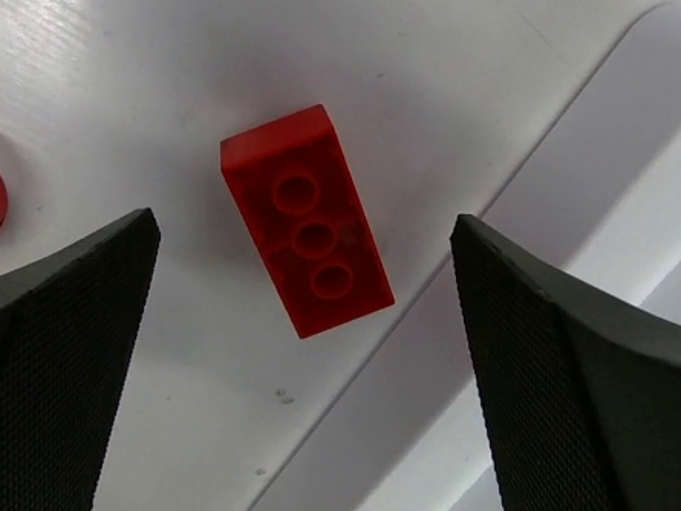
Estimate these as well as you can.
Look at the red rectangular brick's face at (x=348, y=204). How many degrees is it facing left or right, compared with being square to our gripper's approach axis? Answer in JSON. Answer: {"direction": "right", "degrees": 10}
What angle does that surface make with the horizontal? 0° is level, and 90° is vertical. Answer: 0°
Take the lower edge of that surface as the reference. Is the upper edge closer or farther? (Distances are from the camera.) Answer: closer
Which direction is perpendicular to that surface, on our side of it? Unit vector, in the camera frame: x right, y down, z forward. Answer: (0.17, 0.55, -0.82)
